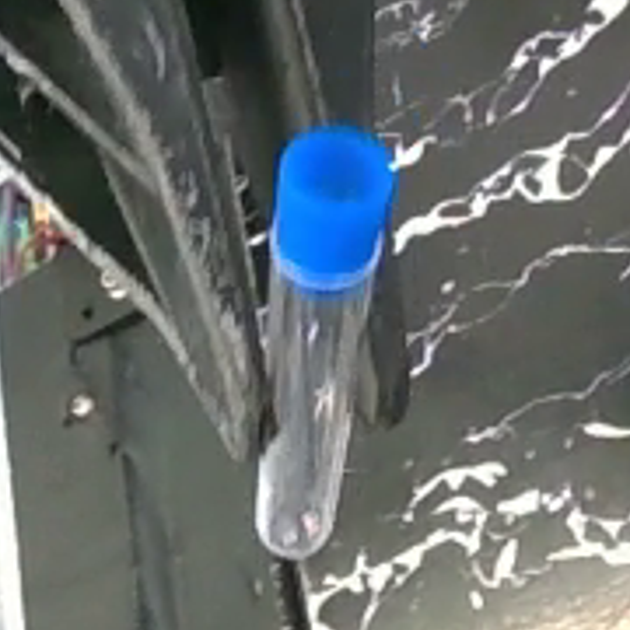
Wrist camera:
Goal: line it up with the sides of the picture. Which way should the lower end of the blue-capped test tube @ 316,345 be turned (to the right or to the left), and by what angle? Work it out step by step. Ends: lower 294,559; upper 338,126
Result: turn it 6 degrees right
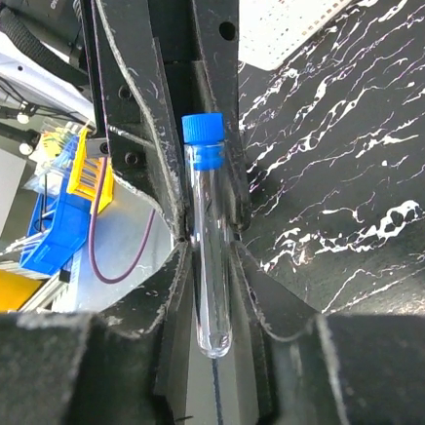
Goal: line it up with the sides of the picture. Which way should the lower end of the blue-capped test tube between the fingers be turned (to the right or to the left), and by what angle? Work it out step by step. Ends: lower 216,358; upper 202,113
Result: turn it 3 degrees left
